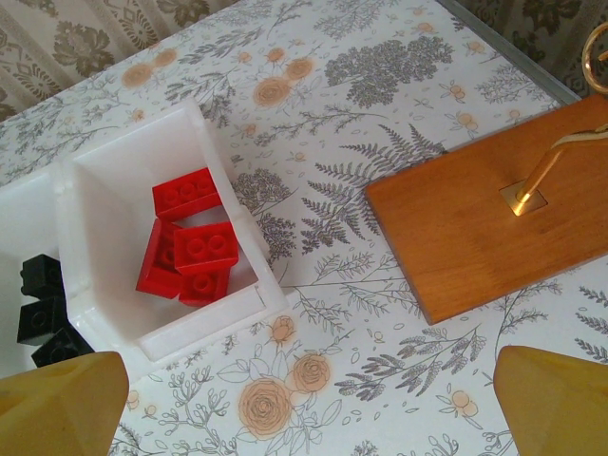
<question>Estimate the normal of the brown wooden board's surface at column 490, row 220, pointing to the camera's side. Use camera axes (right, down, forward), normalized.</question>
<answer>(-0.18, -0.41, -0.89)</answer>
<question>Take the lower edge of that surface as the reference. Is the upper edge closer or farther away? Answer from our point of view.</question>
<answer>Farther away</answer>
